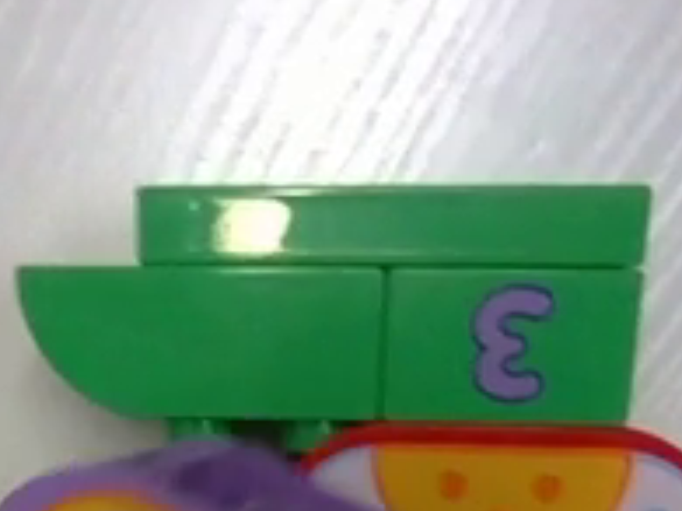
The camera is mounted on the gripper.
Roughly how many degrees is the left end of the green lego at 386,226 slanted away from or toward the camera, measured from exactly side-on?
2 degrees away from the camera
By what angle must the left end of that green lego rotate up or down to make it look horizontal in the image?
0 degrees
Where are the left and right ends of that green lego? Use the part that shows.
138,225 and 648,228
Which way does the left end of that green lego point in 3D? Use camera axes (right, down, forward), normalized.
x=-1.00, y=-0.03, z=0.06
